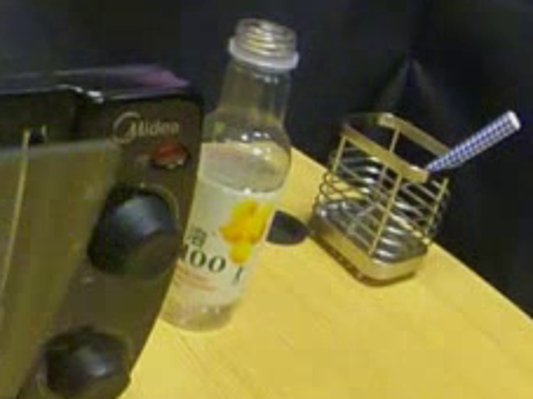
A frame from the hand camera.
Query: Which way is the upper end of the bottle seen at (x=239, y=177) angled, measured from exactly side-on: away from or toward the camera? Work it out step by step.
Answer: Ends: upper (x=267, y=20); lower (x=193, y=330)
Axis, lower to upper (right, down, forward): (0.23, -0.94, -0.23)
Result: Toward the camera.
